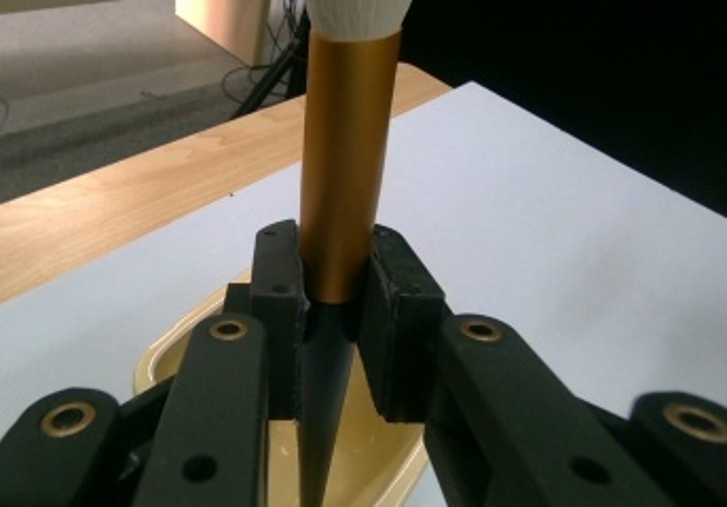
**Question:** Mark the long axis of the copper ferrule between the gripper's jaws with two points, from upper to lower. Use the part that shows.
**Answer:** (358, 30) and (329, 302)

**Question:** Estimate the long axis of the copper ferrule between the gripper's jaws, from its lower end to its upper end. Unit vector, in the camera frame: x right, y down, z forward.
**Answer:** x=0.12, y=-0.90, z=-0.42

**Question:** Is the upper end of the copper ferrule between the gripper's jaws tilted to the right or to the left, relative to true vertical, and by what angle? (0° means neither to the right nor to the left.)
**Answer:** 14 deg left

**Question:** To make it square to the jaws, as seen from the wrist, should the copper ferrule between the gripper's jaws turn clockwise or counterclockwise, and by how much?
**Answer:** turn it 2 deg CCW

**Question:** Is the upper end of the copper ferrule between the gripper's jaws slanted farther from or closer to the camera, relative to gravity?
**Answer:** farther

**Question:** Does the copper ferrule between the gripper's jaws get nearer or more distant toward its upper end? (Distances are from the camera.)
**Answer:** nearer

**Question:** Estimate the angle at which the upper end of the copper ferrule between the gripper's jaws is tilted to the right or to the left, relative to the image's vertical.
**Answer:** 6 deg right

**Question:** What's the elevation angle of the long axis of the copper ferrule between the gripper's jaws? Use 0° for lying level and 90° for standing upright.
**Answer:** 66 deg

